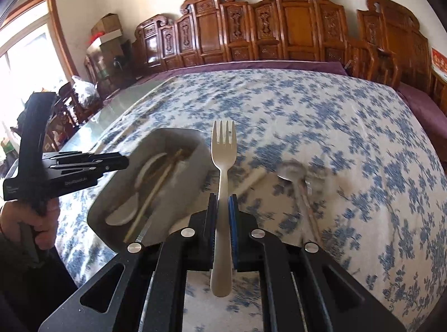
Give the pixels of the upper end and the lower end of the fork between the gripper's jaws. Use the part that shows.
[224, 120] and [221, 297]
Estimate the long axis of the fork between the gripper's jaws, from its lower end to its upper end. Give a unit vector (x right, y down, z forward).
x=0.01, y=-0.67, z=0.74
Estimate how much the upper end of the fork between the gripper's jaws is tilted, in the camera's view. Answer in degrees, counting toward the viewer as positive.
-45
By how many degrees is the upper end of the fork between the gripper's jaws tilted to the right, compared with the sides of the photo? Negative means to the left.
1
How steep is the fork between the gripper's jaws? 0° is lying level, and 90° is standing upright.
5°
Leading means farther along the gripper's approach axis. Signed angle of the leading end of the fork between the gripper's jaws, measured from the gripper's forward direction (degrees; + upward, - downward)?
24
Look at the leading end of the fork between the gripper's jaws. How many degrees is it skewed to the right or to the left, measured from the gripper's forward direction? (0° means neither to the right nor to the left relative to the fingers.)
To the right by 1°
